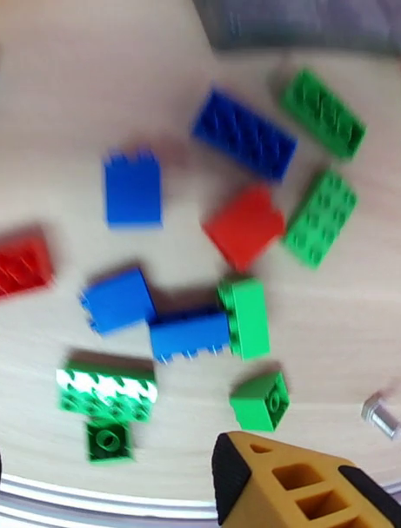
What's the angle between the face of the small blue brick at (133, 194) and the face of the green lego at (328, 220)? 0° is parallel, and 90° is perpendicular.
2°.
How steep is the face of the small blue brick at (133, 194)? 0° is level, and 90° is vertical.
1°.
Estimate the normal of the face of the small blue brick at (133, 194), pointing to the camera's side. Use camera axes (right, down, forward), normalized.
[0.18, 0.12, -0.98]
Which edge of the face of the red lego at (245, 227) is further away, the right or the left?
Right.
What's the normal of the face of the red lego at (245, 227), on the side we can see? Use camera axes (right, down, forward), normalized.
[0.17, 0.10, -0.98]
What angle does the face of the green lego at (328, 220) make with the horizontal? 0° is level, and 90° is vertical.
2°.
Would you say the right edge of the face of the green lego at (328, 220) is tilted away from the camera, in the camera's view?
Yes.
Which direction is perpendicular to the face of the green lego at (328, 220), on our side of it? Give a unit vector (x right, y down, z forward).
[0.16, 0.10, -0.98]
